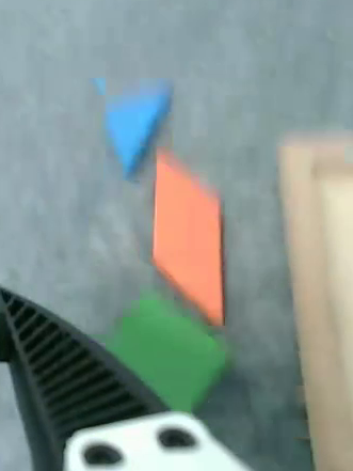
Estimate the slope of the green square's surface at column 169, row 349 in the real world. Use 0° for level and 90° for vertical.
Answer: 2 deg.
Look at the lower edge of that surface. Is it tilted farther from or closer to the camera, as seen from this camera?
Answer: Closer.
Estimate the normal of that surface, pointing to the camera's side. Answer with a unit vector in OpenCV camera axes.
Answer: [0.06, -0.37, -0.93]
